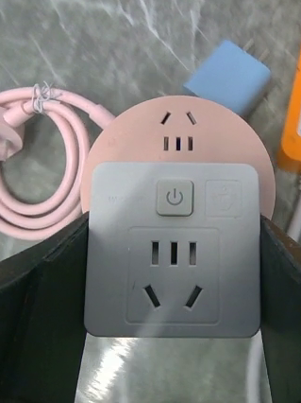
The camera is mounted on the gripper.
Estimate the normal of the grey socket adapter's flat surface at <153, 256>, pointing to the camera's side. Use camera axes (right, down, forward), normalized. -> x=-0.08, y=-0.16, z=-0.98
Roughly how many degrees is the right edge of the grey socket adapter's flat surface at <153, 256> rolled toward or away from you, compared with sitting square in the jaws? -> 2 degrees away
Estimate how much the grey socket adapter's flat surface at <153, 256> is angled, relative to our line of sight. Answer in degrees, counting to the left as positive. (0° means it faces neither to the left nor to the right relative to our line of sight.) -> 4
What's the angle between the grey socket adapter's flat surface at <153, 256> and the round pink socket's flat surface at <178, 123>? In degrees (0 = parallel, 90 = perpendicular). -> 9 degrees
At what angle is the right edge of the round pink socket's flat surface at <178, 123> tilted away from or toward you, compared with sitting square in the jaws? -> 4 degrees toward
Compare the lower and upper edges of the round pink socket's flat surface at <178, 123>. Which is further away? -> Upper
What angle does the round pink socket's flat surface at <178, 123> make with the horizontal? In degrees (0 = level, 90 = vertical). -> 7 degrees
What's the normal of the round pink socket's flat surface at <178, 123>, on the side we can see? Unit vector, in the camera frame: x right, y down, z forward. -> x=-0.19, y=-0.26, z=-0.95
